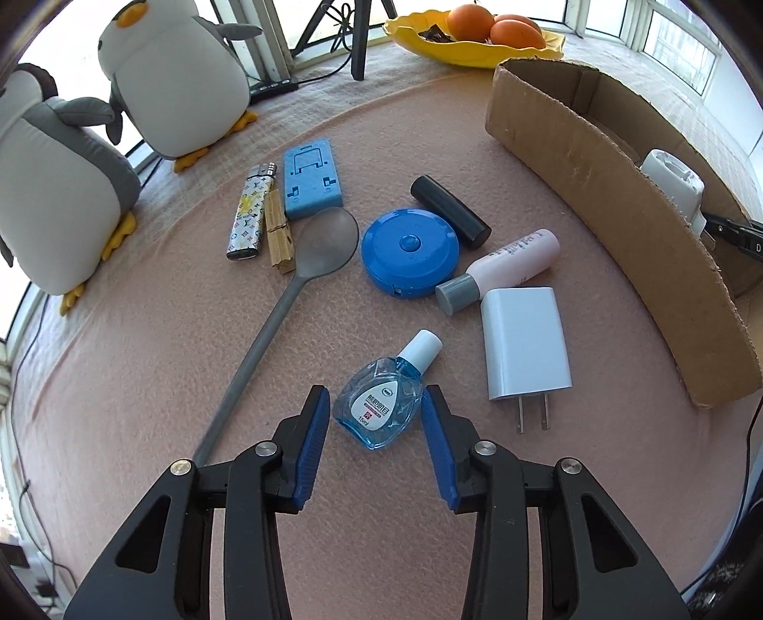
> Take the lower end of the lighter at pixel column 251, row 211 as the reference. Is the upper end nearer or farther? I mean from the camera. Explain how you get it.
Ends: upper column 264, row 160; lower column 241, row 261
Axis, lower to upper (right, down, forward): x=-0.08, y=-0.92, z=0.38
Result: farther
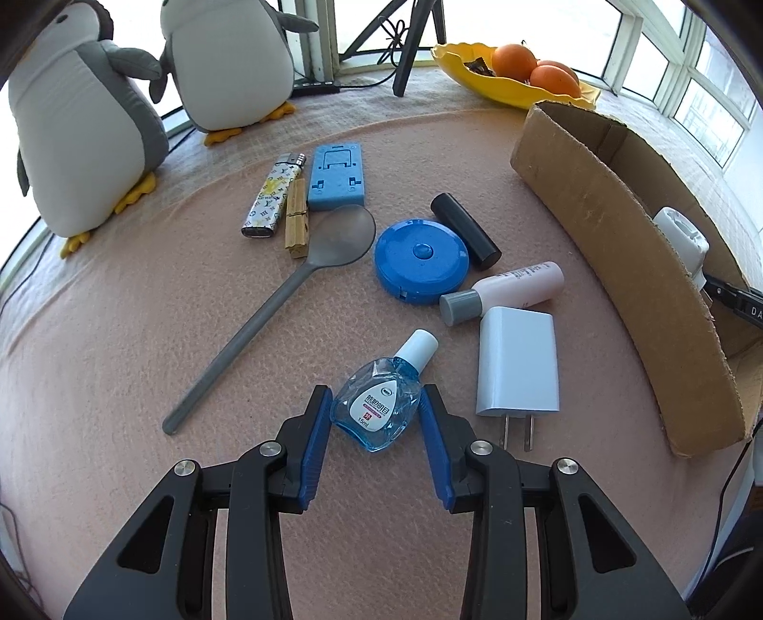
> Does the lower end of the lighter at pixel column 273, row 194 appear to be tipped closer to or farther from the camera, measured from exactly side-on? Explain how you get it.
Ends: lower column 255, row 240; upper column 293, row 149
Axis, upper to lower (right, down, forward): x=-0.05, y=0.89, z=-0.45
Result: closer to the camera
